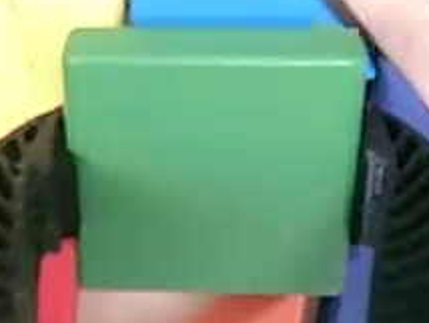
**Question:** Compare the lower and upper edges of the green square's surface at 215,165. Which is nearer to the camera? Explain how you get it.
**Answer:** Normal (right, down, forward): (0.00, 0.56, -0.83)
Result: Upper

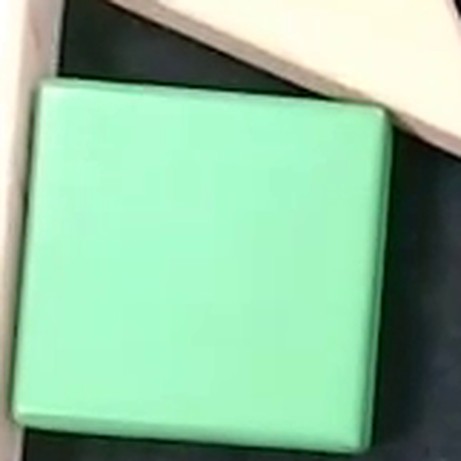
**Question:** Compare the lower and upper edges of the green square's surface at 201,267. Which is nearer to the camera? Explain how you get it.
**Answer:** Normal (right, down, forward): (-0.24, -0.21, -0.95)
Result: Lower

